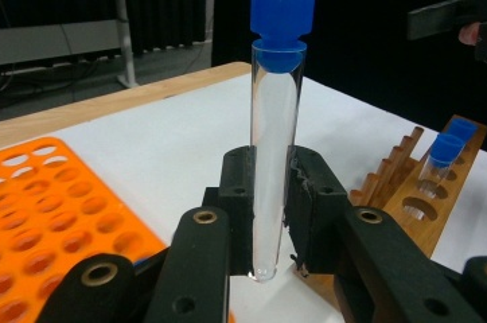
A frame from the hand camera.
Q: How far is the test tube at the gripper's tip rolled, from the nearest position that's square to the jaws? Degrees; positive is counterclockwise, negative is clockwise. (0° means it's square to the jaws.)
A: -1
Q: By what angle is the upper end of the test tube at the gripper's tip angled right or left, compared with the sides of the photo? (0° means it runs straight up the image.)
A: 5 degrees right
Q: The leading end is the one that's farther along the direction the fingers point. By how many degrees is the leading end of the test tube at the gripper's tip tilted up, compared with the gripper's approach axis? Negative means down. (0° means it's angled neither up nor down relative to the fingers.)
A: -75
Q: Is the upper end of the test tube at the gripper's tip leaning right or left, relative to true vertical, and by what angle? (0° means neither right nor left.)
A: 7 degrees left
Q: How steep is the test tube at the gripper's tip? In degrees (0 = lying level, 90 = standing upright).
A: 82 degrees
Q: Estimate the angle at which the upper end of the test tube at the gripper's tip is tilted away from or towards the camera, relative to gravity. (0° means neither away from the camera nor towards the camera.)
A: 4 degrees away
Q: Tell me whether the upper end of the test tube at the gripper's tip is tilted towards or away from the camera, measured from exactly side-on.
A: towards
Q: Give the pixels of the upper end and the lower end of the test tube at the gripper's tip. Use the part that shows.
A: 280,40 and 261,281
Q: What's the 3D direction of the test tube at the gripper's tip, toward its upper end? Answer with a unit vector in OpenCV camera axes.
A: [0.02, -0.84, -0.54]
